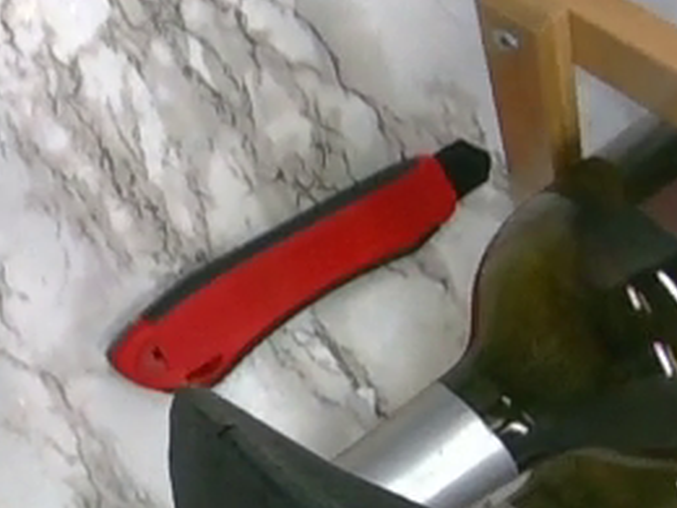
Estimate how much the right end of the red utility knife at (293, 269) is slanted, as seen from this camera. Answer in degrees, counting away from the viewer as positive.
12
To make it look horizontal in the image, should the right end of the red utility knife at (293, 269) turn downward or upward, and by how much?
Turn it down by 32°
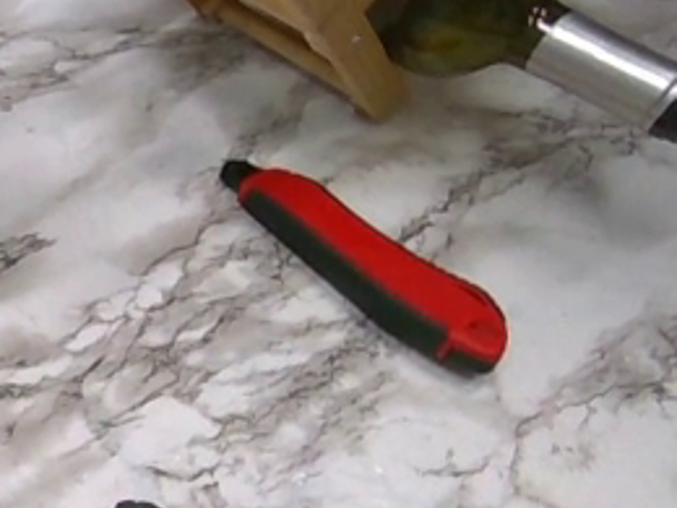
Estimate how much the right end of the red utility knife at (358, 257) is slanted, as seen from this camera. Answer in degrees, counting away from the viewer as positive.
-19
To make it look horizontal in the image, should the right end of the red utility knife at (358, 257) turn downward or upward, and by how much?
Turn it up by 37°
